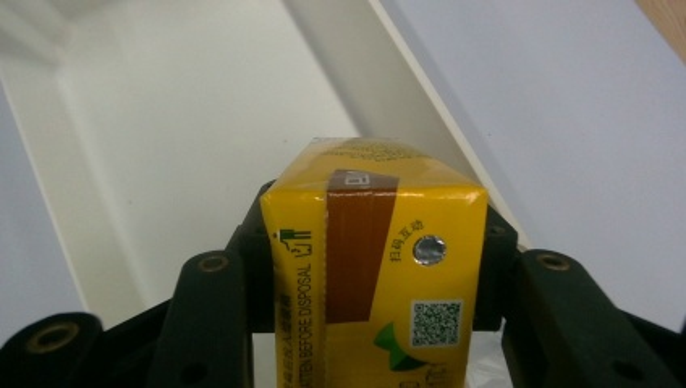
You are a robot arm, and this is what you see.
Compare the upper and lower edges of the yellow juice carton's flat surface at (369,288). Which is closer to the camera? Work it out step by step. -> Normal (right, down, forward): (-0.01, 0.21, -0.98)
Result: Upper.
